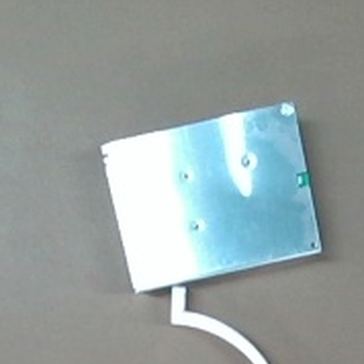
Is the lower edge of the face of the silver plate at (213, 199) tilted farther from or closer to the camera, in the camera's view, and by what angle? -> 6 degrees closer
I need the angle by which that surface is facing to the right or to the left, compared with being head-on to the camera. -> 2 degrees left
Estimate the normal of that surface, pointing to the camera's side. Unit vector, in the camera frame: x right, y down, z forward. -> (-0.07, -0.13, -0.99)
